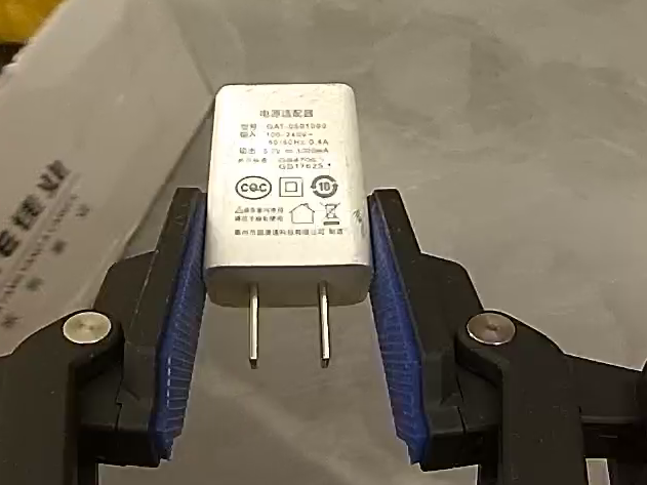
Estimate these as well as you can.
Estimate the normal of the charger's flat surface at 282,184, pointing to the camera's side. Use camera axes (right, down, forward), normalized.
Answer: (0.00, -0.44, -0.90)
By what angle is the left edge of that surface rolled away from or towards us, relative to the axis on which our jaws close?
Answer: 3° away from us
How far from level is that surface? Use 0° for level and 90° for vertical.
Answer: 12°
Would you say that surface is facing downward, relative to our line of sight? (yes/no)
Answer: no
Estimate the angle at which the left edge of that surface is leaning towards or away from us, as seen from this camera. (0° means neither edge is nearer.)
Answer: 3° away from us
